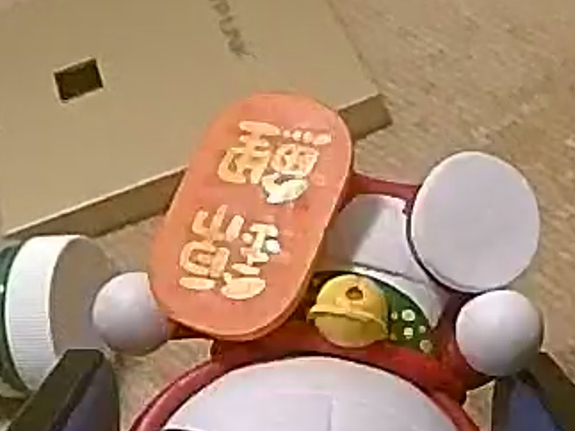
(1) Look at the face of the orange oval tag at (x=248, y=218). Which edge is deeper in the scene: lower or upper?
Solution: The upper edge.
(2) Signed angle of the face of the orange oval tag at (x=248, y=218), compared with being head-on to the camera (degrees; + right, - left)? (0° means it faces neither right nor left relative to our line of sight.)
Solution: -20
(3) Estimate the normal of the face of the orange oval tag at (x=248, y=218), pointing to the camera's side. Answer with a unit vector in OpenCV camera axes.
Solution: [-0.28, -0.41, -0.86]
